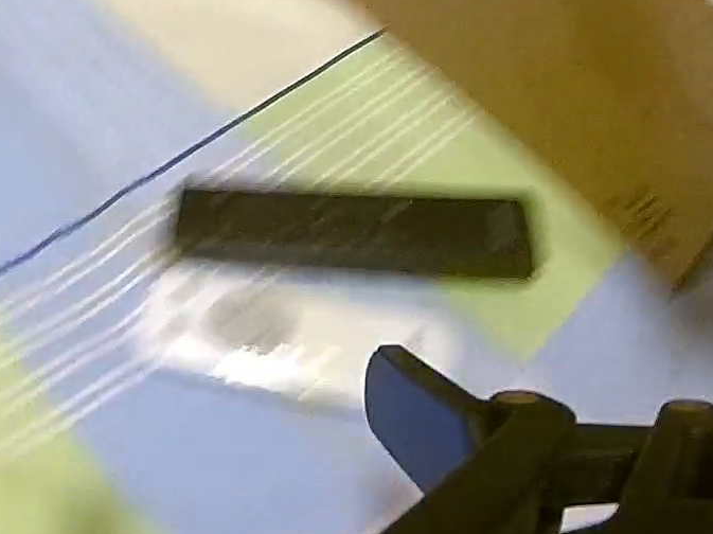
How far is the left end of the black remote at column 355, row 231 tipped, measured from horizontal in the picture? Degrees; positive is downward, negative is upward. -4
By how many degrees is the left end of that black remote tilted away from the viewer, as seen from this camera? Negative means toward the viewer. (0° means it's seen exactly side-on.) -3
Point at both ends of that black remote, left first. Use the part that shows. column 174, row 218 and column 536, row 243
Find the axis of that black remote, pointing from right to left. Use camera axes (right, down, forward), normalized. (-1.00, -0.08, -0.05)
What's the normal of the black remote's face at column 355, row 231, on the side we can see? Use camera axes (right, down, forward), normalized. (0.08, -0.54, -0.84)
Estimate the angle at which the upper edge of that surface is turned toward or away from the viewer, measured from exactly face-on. away from the viewer by 35°
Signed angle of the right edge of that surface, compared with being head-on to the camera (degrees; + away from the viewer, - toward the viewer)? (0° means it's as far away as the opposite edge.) 5
